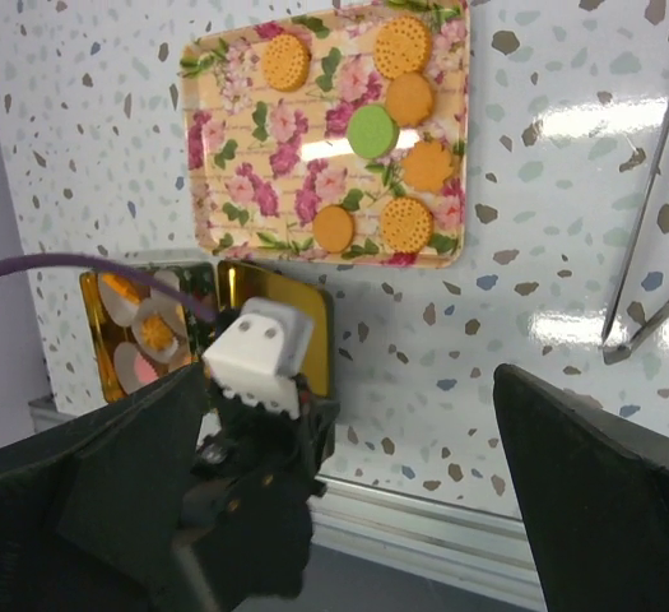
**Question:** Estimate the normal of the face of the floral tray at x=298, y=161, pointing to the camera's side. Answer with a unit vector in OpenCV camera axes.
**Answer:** (-0.51, 0.22, -0.83)

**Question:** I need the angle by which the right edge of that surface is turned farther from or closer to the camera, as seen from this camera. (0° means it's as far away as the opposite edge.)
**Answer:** closer by 35 deg

